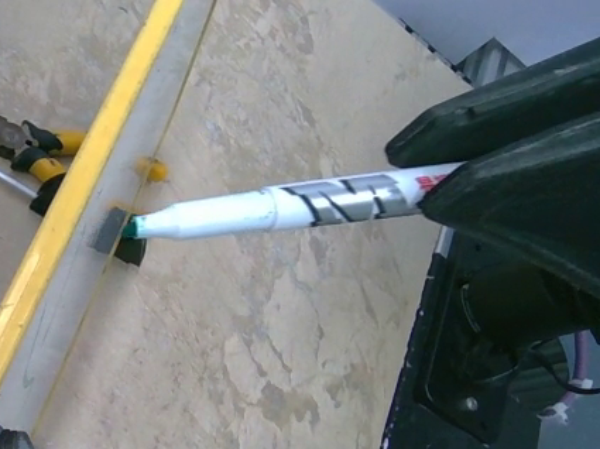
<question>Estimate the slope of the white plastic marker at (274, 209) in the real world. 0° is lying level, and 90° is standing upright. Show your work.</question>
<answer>Ends: left (122, 230); right (460, 185)
Axis, right to left (right, down, forward): (-0.89, 0.09, -0.44)
Up: (0.67, -0.40, -0.63)
Result: 21 degrees.</answer>
